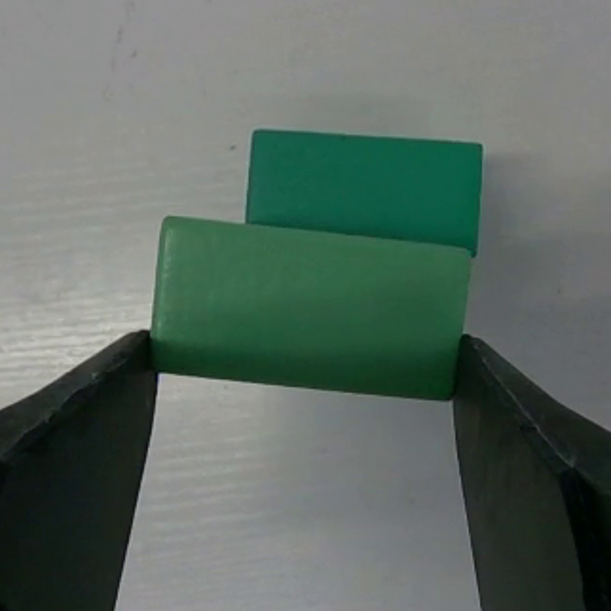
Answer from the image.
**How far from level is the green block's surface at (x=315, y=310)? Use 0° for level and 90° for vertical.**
5°.

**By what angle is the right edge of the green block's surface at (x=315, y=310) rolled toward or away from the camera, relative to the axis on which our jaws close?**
1° away.

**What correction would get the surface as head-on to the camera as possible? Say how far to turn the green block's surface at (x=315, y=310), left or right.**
Turn it 1° right.

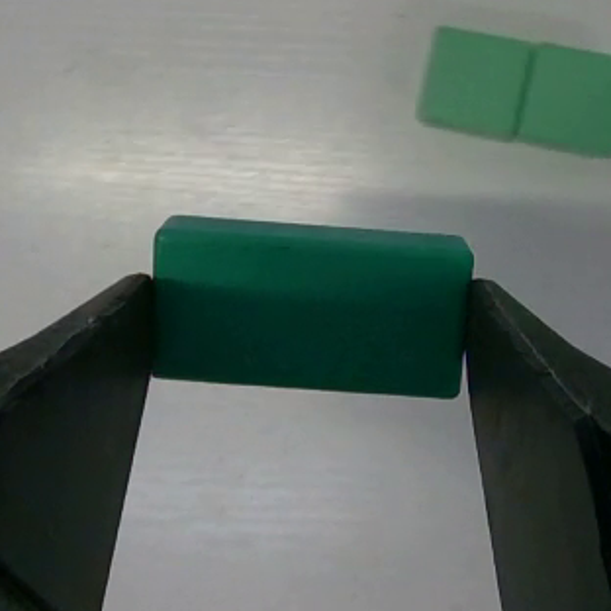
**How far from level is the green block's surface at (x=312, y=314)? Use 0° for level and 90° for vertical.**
12°.

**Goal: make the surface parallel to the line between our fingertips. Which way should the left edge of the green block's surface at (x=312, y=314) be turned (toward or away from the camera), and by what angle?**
0°.

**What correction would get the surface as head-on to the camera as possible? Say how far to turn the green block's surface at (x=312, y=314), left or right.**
Turn it 3° right.

